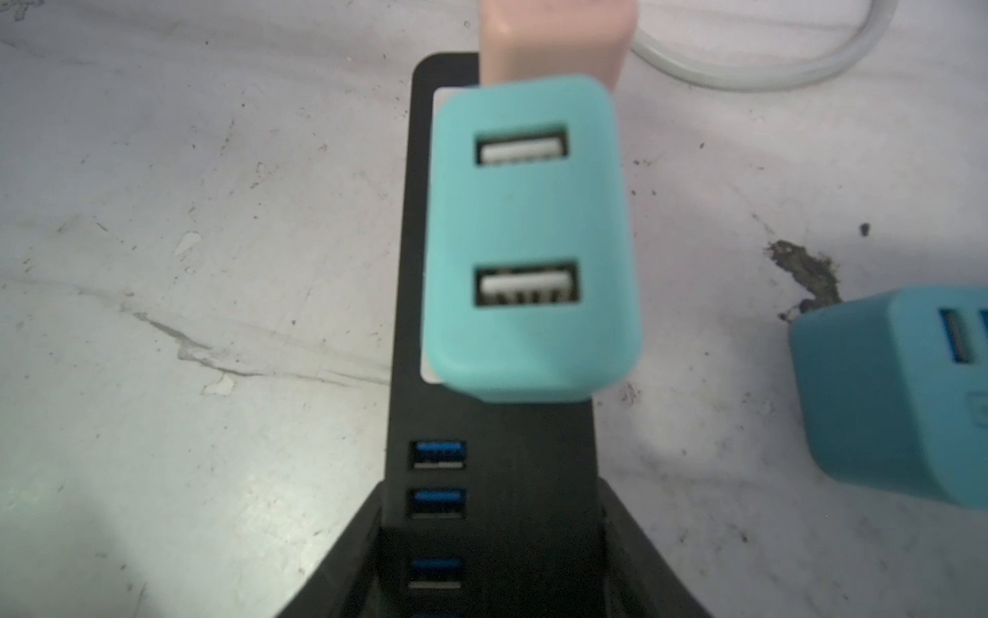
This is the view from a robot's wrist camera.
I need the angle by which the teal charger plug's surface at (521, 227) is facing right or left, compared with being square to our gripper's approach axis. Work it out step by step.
Normal (right, down, forward): [-0.11, -0.24, -0.96]
Fingers: [-0.03, -0.48, 0.88]
Result: 10 deg left.
